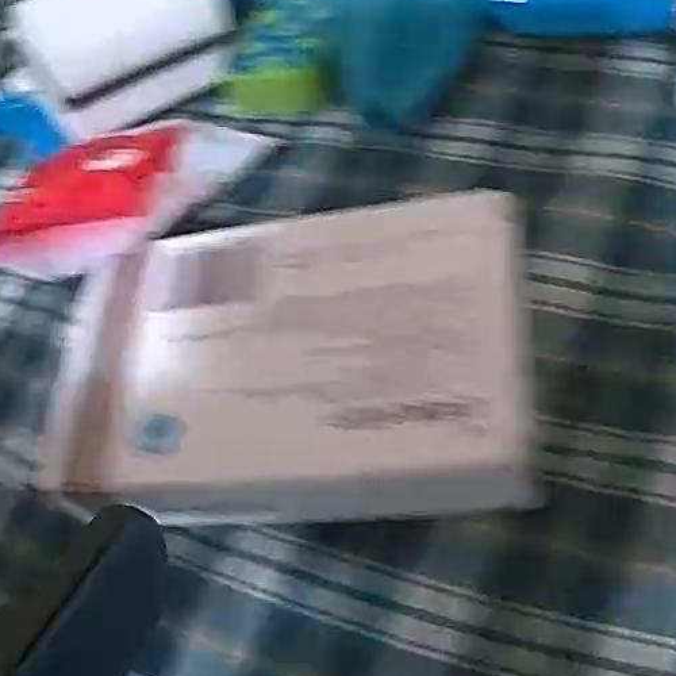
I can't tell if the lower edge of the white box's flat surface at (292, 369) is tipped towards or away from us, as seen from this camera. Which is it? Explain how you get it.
Normal (right, down, forward): x=-0.32, y=-0.51, z=-0.80
Result: towards
